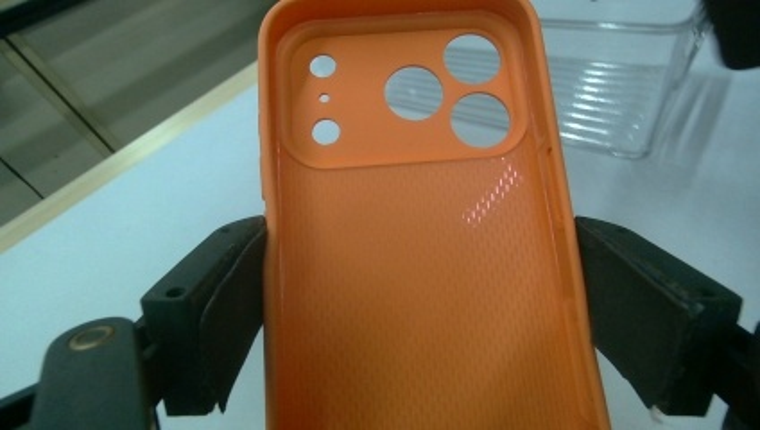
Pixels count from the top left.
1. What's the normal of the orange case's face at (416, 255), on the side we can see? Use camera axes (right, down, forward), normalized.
[-0.02, -0.19, -0.98]
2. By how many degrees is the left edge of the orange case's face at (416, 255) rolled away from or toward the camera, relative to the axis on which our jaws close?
Away by 1 degree.
